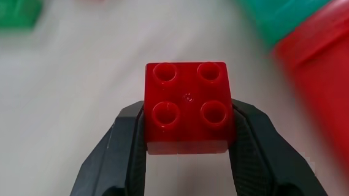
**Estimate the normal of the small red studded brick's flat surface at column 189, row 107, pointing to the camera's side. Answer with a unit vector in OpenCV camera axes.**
x=-0.03, y=-0.38, z=-0.92

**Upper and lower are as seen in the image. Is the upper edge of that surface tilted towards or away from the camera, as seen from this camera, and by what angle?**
20° away from the camera

